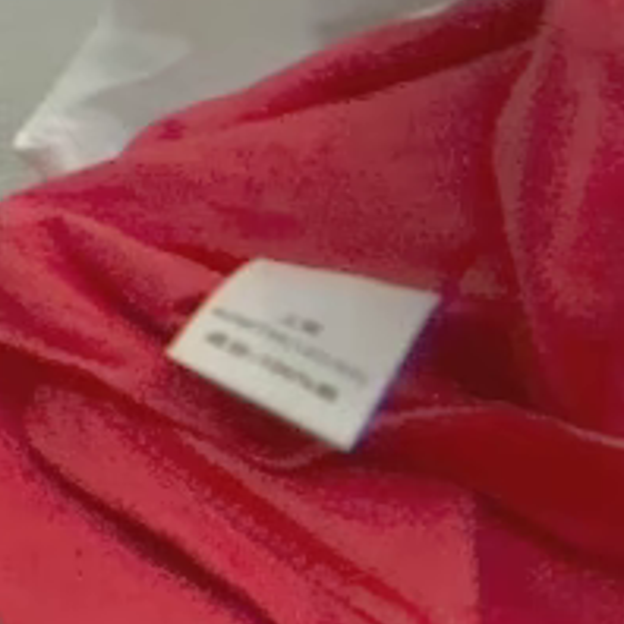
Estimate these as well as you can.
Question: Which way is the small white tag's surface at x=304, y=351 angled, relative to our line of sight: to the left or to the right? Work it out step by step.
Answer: Normal (right, down, forward): x=0.14, y=-0.66, z=-0.74
Result: Right

